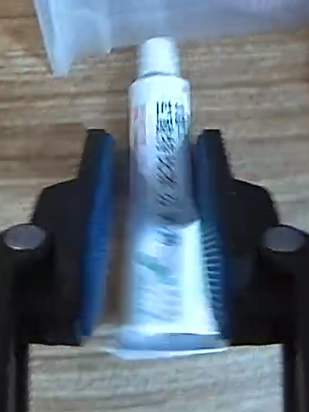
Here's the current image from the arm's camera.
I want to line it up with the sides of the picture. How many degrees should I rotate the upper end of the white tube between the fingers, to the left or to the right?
Turn it right by 3°.

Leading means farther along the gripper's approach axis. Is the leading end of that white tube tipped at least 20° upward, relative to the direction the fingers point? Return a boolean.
True

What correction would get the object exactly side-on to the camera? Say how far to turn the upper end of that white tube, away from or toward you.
Turn it toward me by 23°.

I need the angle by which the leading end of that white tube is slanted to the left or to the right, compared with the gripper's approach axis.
Left by 2°.

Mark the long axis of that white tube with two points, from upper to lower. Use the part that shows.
155,37 and 170,356

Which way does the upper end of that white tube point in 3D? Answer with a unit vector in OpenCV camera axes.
x=-0.03, y=-0.94, z=0.33

